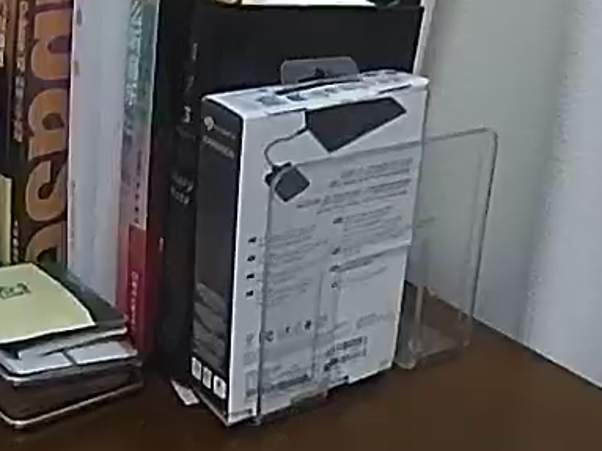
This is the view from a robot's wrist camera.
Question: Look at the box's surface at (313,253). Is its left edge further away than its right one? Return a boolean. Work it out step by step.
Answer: Normal (right, down, forward): [0.59, 0.34, -0.73]
Result: false

